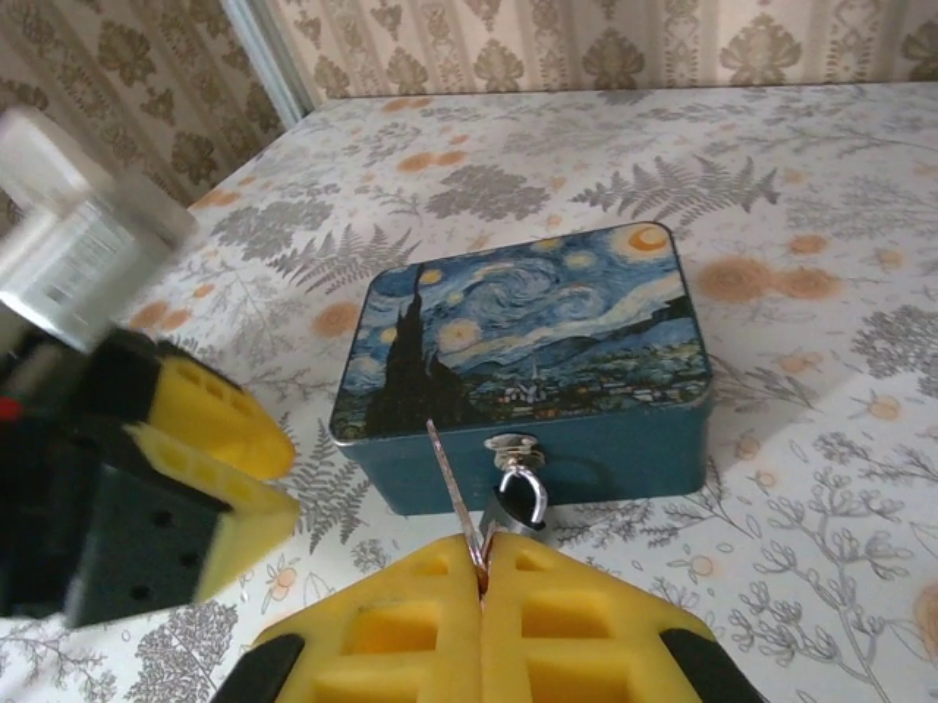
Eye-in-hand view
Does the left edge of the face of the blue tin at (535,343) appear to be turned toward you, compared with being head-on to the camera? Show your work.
Normal (right, down, forward): [-0.27, -0.67, -0.69]
Result: no

